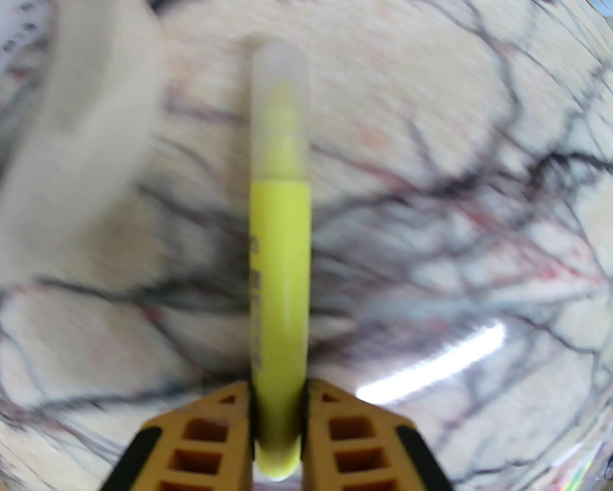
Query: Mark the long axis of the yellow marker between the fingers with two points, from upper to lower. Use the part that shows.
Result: 283,42 and 275,479
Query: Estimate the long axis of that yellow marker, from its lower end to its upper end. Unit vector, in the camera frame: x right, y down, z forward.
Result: (0.02, -1.00, -0.09)
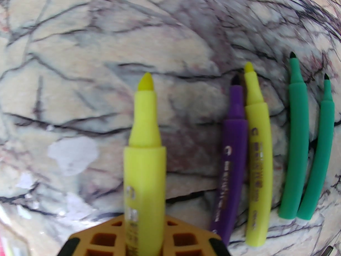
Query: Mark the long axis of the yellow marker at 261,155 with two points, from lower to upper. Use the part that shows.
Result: 254,246 and 248,62
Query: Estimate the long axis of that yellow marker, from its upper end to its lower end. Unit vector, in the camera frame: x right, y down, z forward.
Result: (0.09, 0.99, -0.06)
